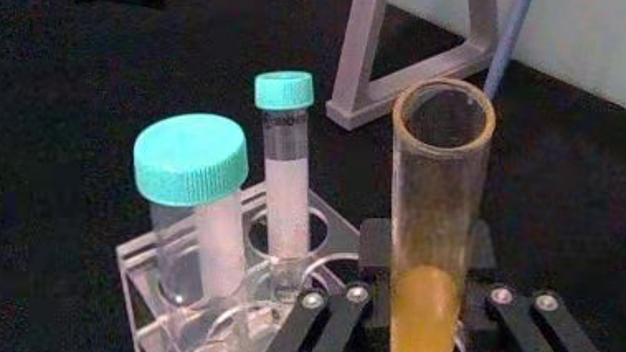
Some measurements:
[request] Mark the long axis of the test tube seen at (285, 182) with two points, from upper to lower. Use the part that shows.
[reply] (282, 71) and (289, 300)
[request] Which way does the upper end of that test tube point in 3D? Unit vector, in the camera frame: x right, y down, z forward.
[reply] [-0.04, -0.95, -0.30]
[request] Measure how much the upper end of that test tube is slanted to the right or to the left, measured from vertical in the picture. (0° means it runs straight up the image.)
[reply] Left by 2 degrees.
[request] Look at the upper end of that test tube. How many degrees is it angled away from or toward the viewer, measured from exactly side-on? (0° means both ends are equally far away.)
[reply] Toward by 19 degrees.
